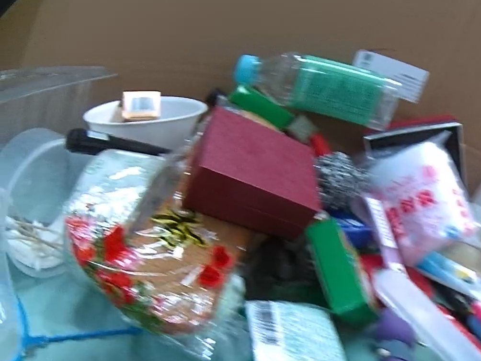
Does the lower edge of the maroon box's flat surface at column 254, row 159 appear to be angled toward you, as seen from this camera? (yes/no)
yes
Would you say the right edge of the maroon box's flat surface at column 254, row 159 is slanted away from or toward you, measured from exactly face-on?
away
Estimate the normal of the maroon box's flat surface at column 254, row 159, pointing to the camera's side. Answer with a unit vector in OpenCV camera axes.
x=0.44, y=-0.66, z=-0.61
